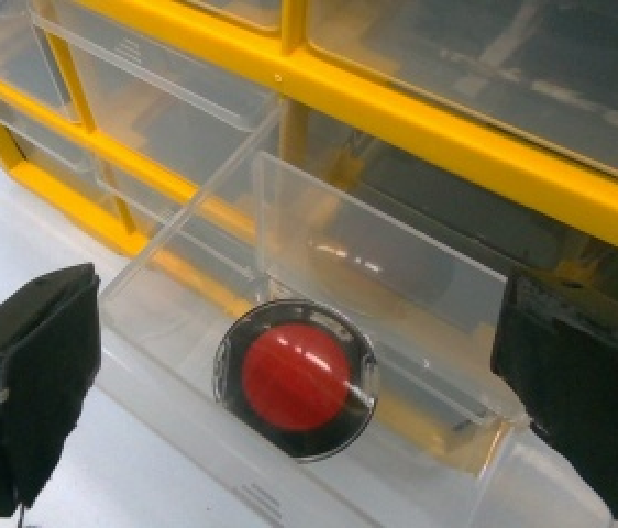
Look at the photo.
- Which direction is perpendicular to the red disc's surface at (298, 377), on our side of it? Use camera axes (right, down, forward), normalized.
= [-0.04, -0.33, -0.94]
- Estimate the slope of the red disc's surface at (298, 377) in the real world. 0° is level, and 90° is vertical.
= 14 degrees.
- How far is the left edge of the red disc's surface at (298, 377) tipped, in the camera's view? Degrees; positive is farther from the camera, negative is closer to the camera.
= 4
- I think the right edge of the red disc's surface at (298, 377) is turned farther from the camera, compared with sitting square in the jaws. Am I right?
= No.
